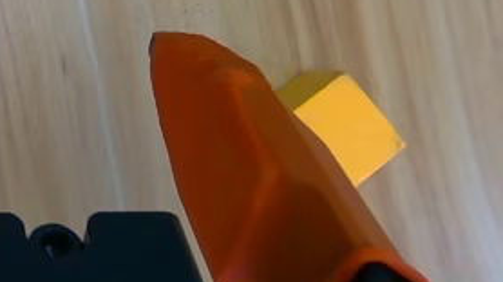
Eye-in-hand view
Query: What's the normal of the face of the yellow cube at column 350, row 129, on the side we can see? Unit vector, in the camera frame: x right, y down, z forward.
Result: (0.34, 0.11, -0.93)
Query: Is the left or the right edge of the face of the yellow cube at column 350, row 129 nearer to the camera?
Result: left
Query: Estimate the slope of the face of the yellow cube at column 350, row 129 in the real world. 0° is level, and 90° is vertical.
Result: 1 deg
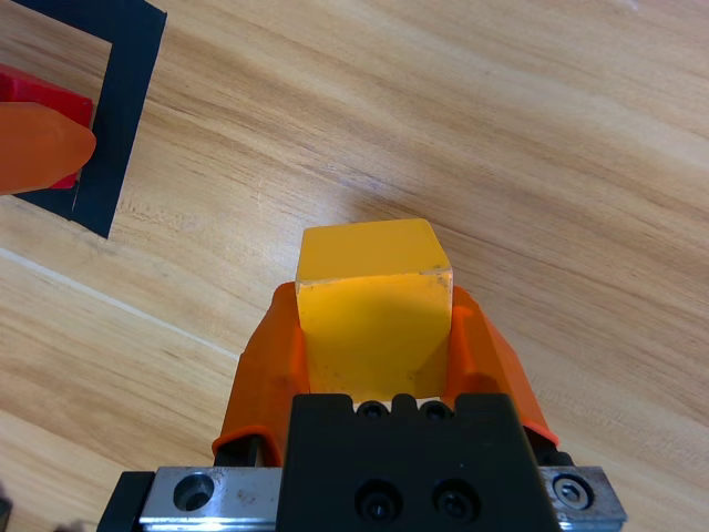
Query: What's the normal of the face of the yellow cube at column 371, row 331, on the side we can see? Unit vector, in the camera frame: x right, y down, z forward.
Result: (-0.01, 0.41, -0.91)
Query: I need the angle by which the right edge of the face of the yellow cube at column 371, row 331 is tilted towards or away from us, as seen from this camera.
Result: 2 deg away
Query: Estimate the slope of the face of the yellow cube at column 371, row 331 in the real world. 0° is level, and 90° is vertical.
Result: 13 deg
